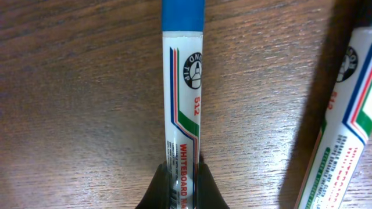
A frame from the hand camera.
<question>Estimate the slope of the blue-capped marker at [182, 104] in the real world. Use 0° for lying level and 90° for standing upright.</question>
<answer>2 degrees</answer>
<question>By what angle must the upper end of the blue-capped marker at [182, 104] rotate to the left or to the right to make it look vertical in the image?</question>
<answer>0 degrees</answer>
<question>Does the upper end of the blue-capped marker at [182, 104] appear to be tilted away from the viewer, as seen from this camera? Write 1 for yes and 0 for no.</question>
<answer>0</answer>
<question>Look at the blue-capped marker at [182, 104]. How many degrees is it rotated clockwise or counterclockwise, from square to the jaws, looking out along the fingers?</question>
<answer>0 degrees</answer>
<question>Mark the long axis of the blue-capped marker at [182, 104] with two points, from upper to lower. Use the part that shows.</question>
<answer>[182, 0] and [183, 208]</answer>
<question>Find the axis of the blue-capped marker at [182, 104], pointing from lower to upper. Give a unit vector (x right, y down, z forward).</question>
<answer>(0.00, -0.96, -0.29)</answer>
